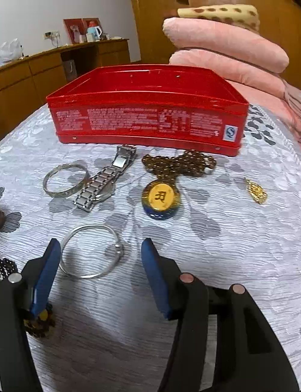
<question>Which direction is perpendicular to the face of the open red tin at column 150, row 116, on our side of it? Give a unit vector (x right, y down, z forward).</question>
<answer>x=-0.13, y=0.73, z=-0.68</answer>
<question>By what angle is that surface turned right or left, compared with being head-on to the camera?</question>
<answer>6° left.</answer>
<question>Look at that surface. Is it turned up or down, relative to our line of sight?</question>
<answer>Down.</answer>
